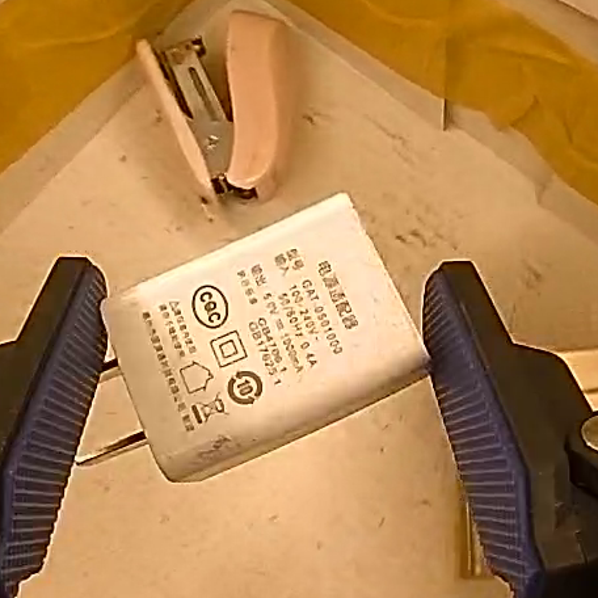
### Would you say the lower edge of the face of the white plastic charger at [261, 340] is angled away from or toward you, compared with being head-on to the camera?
Toward.

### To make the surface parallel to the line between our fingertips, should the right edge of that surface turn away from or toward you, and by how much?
Turn it 7° away from me.

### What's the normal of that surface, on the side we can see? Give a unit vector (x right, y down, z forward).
(-0.08, -0.28, -0.96)

